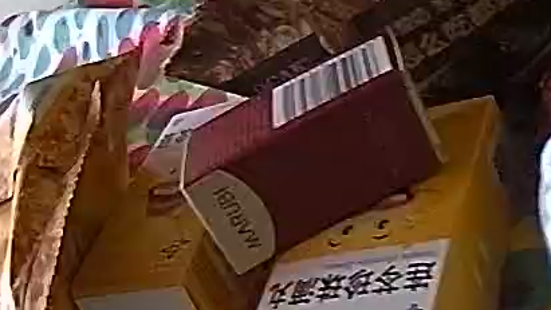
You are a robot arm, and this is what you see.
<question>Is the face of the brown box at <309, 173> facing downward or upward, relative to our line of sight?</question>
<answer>downward</answer>
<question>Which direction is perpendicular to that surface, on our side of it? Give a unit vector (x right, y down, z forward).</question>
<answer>(0.02, 0.44, -0.90)</answer>
